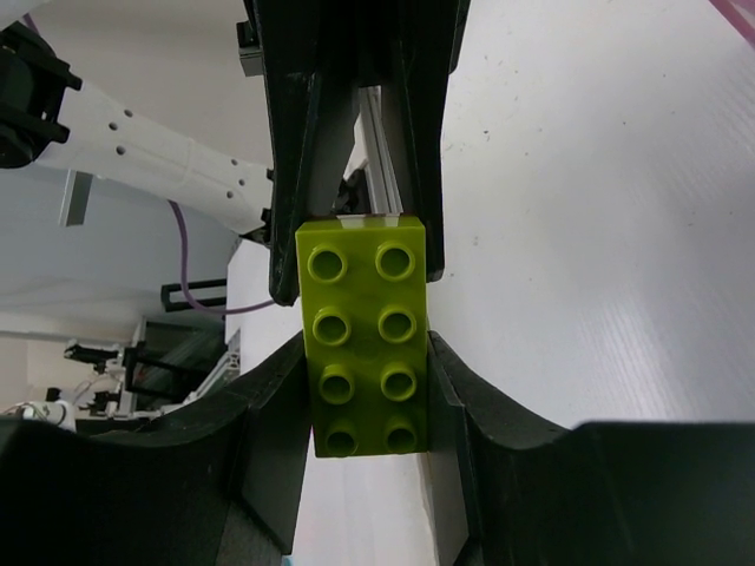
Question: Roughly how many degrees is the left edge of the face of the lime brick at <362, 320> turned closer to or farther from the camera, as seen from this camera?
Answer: 2 degrees farther

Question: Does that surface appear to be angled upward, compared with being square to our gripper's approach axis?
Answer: yes

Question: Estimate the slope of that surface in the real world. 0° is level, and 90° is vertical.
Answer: 61 degrees

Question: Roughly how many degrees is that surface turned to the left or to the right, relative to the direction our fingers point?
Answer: 2 degrees right

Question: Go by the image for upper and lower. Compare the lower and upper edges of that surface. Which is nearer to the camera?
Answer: upper

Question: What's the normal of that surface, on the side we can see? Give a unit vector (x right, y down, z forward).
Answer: x=0.00, y=0.21, z=-0.98

